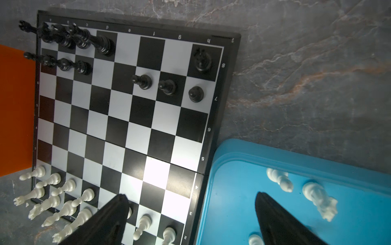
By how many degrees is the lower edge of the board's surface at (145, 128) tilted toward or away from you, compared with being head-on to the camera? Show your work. Normal (right, down, forward): [-0.21, 0.10, -0.97]
Result: 9° away
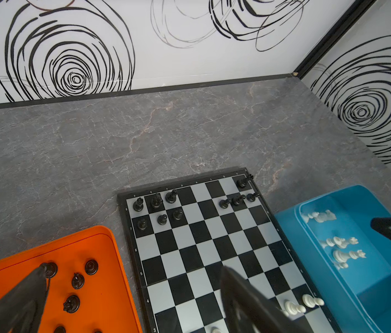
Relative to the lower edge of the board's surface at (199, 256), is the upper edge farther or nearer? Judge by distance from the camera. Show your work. Normal (right, down, forward): [0.38, -0.51, -0.77]
Result: farther
